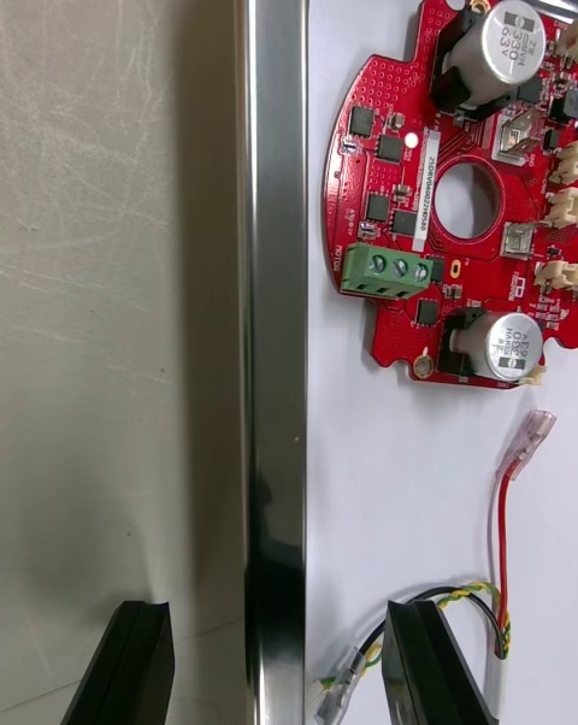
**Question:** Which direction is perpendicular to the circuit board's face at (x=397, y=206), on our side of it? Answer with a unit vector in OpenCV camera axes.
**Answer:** x=0.28, y=0.11, z=-0.95

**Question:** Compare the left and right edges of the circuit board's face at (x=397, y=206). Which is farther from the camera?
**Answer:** right

